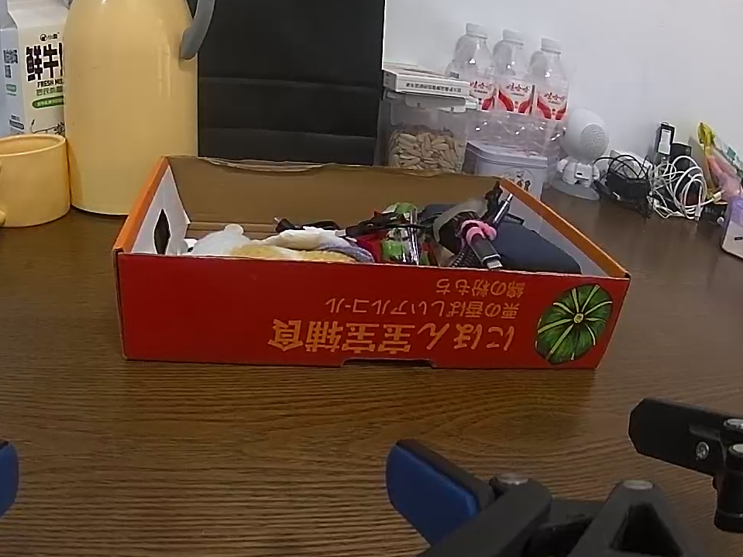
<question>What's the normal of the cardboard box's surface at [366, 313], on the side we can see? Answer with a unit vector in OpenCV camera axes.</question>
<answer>[0.20, 0.48, -0.85]</answer>
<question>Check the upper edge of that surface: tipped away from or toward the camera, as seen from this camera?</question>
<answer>toward the camera</answer>
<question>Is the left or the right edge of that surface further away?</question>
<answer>the right edge</answer>
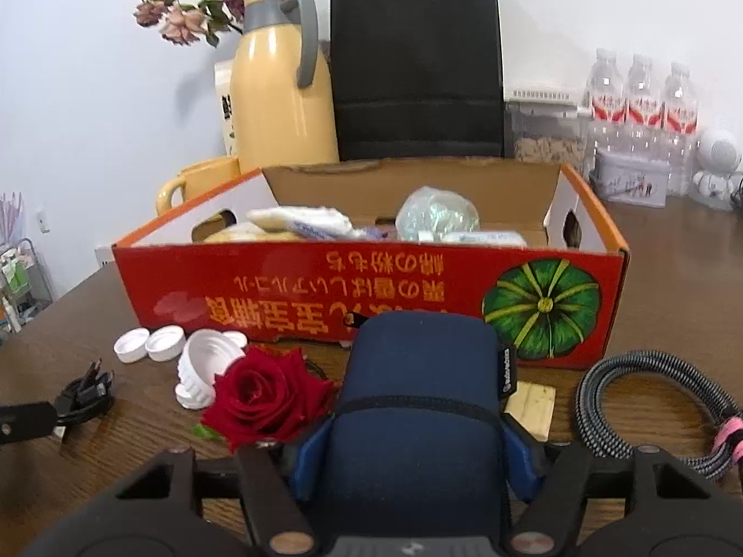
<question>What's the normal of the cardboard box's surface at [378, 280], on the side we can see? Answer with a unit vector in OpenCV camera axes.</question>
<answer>[-0.28, 0.48, -0.83]</answer>
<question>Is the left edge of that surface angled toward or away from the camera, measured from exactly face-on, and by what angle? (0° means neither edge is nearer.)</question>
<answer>away from the camera by 18 degrees</answer>
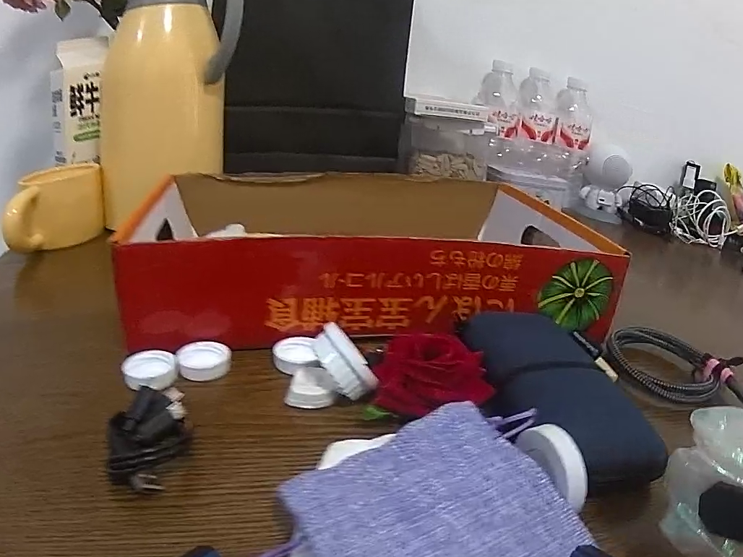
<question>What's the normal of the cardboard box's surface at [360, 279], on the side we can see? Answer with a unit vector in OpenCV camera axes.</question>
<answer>[0.19, 0.40, -0.90]</answer>
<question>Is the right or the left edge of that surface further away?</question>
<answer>the right edge</answer>
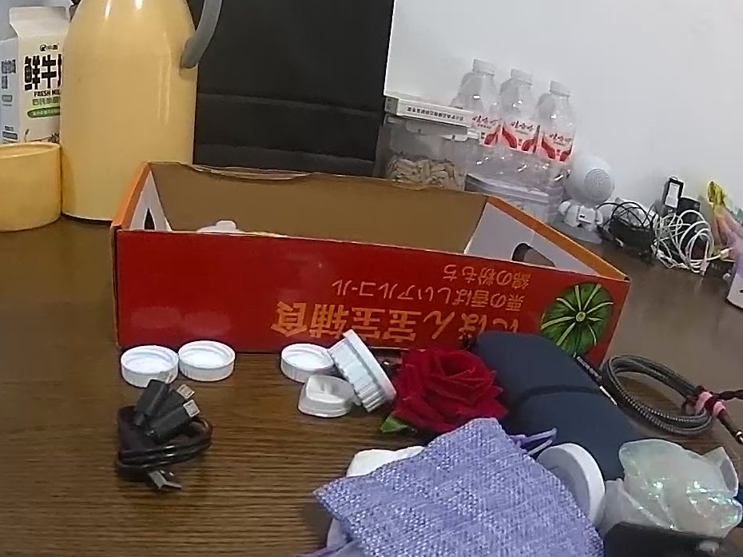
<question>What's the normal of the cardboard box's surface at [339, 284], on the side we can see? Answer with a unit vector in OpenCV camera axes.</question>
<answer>[0.26, 0.39, -0.88]</answer>
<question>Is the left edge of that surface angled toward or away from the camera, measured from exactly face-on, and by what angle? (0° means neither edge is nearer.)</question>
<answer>toward the camera by 14 degrees</answer>
